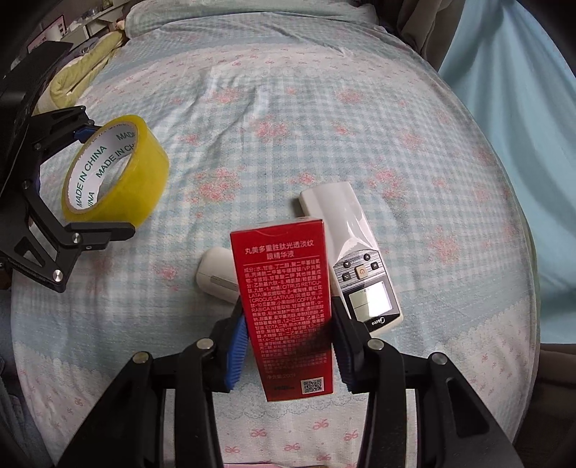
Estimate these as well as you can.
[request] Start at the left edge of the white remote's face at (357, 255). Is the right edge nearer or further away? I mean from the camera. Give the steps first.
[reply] Normal (right, down, forward): (0.08, -0.32, -0.95)
Result: further away
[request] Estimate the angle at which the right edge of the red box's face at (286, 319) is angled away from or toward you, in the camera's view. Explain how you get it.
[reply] Normal (right, down, forward): (0.05, 0.05, -1.00)
Result: away by 3 degrees
